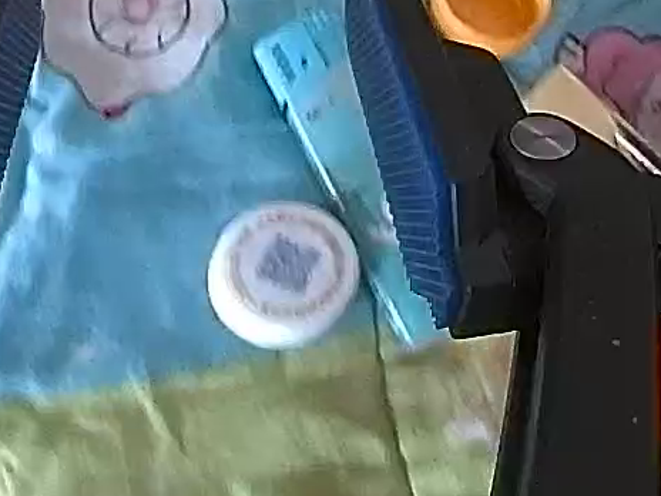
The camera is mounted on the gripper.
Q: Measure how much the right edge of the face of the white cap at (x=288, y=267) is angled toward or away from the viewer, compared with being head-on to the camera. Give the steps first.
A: Normal (right, down, forward): x=0.19, y=-0.29, z=-0.94
Result: 9 deg away from the viewer
